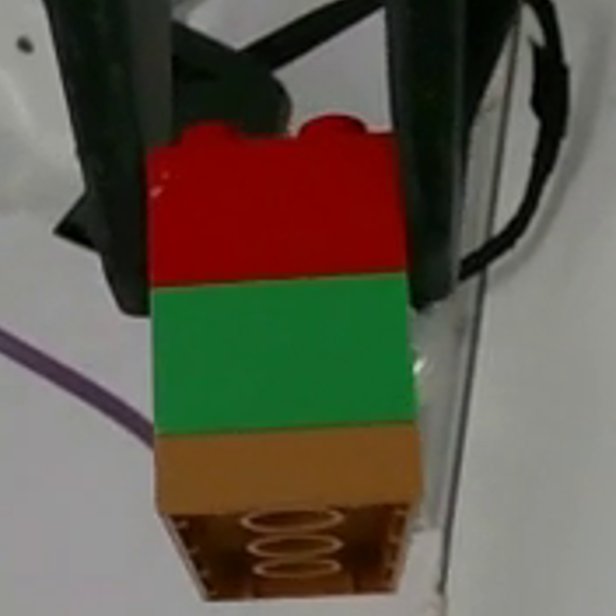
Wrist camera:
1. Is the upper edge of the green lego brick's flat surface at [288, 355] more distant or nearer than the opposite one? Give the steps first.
Normal (right, down, forward): [-0.02, -0.34, -0.94]
Result: More distant
